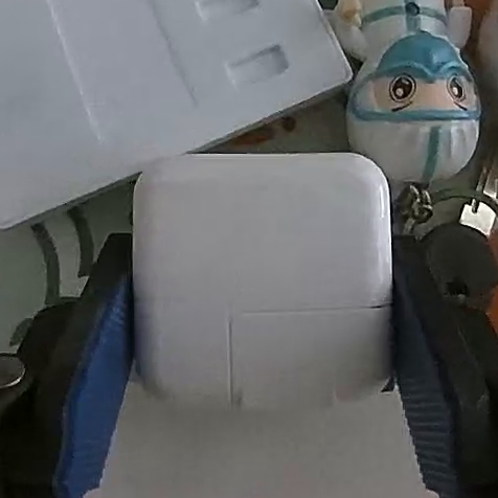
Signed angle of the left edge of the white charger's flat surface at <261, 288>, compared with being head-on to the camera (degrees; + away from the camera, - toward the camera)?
-3
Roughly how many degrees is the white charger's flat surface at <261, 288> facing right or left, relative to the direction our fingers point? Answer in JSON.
{"direction": "right", "degrees": 2}
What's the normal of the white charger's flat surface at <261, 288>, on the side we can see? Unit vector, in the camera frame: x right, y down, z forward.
(0.03, -0.01, -1.00)
